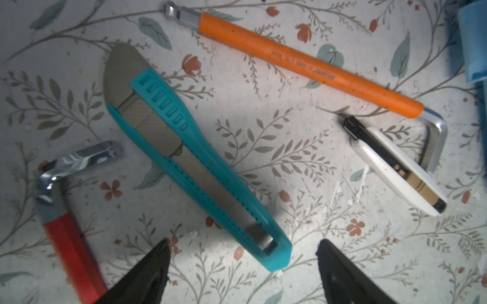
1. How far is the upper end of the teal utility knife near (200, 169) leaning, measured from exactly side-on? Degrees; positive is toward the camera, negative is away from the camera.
10
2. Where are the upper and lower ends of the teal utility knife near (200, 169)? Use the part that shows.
(98, 56) and (287, 265)
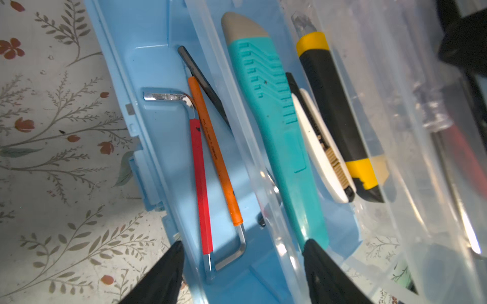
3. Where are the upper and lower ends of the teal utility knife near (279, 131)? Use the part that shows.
(239, 5) and (317, 250)
